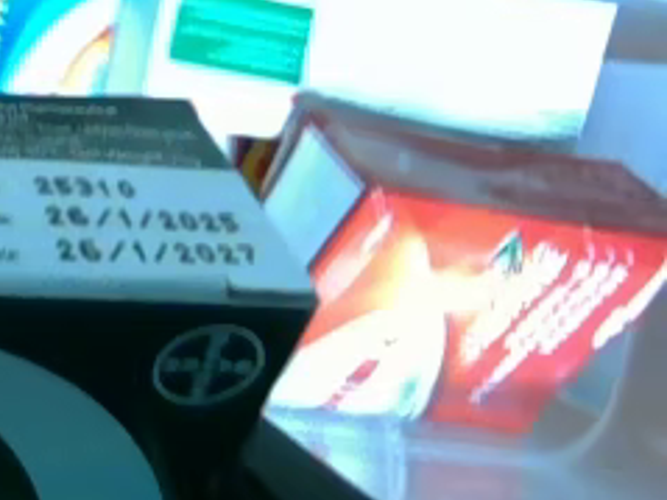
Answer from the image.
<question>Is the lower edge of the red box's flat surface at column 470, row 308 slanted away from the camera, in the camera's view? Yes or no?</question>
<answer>Yes.</answer>
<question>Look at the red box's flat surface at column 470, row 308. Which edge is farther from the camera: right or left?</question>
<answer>Right.</answer>
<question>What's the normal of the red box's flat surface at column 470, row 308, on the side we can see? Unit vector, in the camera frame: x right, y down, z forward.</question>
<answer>[0.44, 0.65, -0.62]</answer>
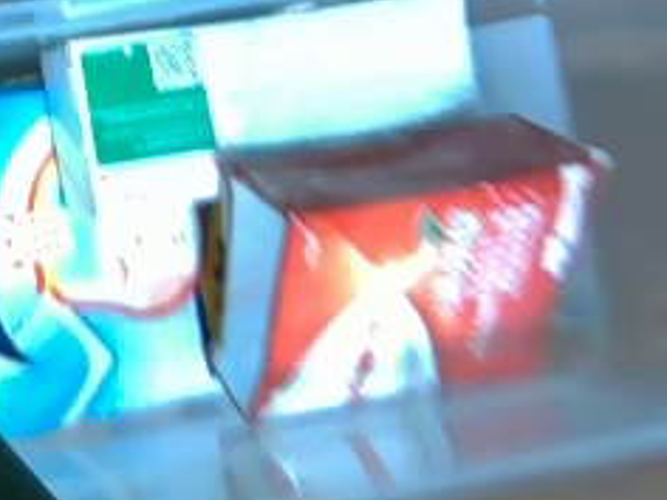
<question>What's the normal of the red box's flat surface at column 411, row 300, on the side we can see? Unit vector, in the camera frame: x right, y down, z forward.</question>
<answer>[0.54, 0.47, -0.70]</answer>
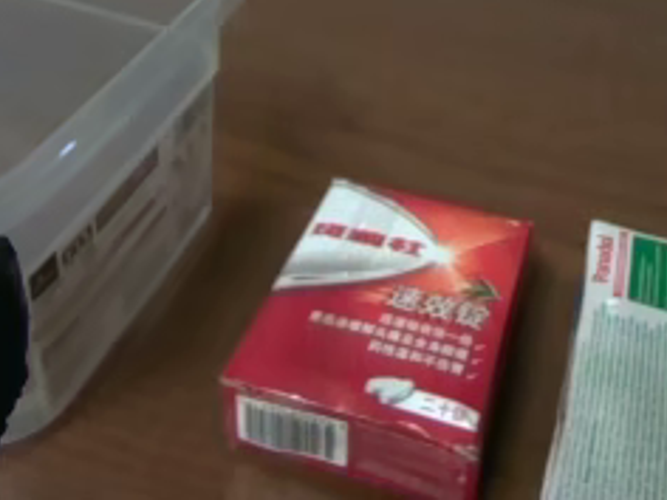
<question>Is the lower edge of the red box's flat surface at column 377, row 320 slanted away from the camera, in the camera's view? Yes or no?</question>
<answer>No.</answer>
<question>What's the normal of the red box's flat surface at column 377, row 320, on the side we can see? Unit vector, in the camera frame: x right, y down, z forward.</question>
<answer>[-0.01, -0.70, -0.71]</answer>
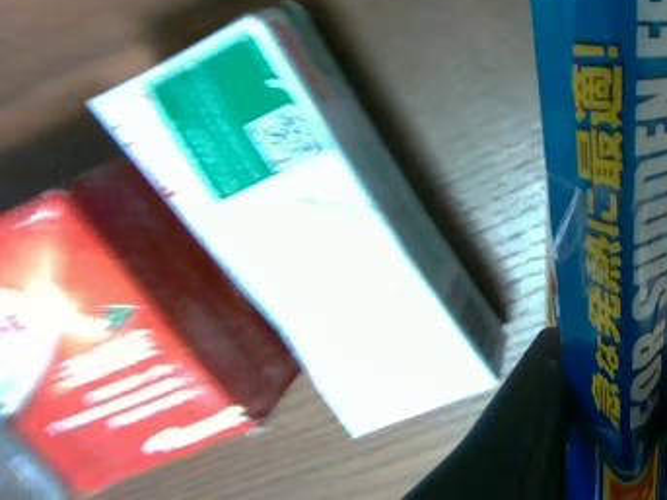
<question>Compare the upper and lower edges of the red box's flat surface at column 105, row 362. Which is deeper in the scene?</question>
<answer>Lower.</answer>
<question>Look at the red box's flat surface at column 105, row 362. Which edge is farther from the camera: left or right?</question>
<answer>Left.</answer>
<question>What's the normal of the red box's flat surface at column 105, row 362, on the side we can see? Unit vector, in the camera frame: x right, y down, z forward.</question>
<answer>[-0.39, 0.48, -0.78]</answer>
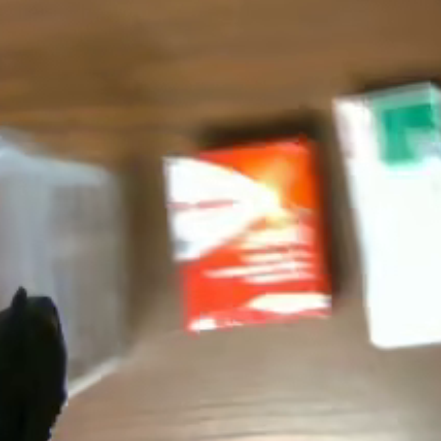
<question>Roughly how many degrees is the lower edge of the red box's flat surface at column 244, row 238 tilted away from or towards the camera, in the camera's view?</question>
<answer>2 degrees away.</answer>
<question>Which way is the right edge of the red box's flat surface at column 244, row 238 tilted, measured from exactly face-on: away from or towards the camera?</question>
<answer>Towards.</answer>
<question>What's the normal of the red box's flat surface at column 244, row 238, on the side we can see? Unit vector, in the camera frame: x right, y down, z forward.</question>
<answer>[-0.36, 0.01, -0.93]</answer>
